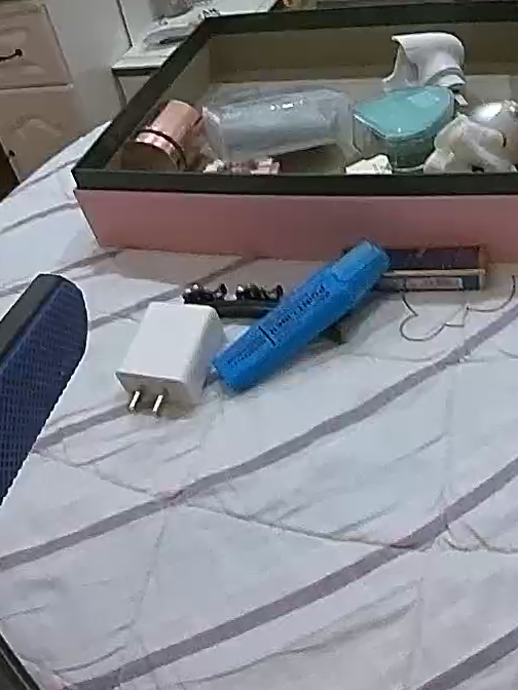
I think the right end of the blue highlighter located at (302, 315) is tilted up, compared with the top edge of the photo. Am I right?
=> Yes.
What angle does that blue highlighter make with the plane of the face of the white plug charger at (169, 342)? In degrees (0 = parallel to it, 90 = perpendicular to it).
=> 12 deg.
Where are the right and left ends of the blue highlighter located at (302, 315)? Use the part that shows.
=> (382, 249) and (221, 379)
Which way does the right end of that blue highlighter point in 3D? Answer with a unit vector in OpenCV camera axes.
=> [0.78, -0.63, 0.01]
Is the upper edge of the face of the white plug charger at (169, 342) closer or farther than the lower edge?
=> Farther.
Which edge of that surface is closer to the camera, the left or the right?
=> Right.
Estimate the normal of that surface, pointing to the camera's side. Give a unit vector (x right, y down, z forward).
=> [-0.23, -0.63, -0.74]
